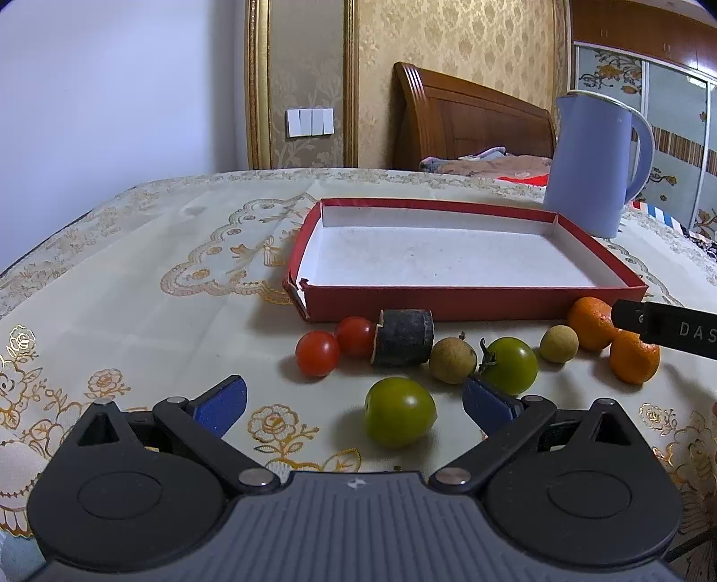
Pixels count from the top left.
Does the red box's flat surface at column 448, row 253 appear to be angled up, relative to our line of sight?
yes
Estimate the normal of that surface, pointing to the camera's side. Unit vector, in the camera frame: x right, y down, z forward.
(0.02, -0.83, -0.55)
